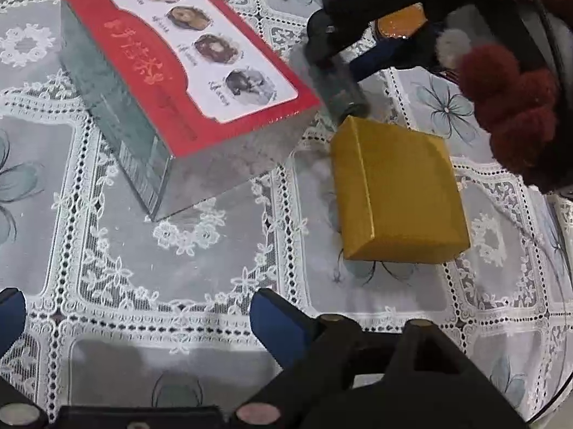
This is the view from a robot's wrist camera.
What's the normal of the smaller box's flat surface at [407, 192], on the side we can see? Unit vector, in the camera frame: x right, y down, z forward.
(0.35, -0.39, -0.85)
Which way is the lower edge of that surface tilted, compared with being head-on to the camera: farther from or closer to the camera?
closer
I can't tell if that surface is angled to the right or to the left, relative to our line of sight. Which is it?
right
